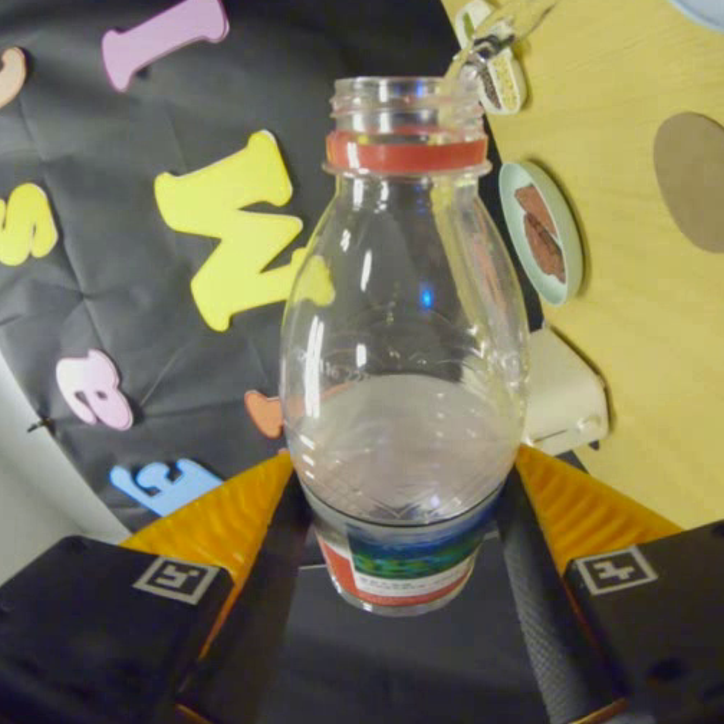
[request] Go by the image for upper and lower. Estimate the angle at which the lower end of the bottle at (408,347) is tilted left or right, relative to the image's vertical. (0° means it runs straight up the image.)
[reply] 2° right
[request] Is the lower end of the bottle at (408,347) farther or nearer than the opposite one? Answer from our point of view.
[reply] Farther
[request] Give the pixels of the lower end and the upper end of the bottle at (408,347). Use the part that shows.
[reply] (413,614) and (399,76)
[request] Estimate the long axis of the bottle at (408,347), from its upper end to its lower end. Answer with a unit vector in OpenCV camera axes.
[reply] [0.04, 0.94, 0.34]
